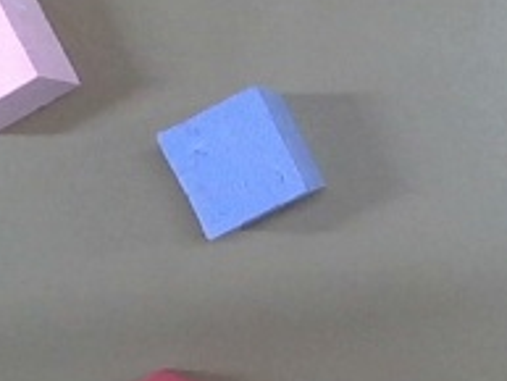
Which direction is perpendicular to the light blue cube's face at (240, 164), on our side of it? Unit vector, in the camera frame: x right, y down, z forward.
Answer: x=-0.26, y=0.04, z=-0.96
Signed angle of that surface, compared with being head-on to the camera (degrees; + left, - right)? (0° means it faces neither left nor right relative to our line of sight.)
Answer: 16
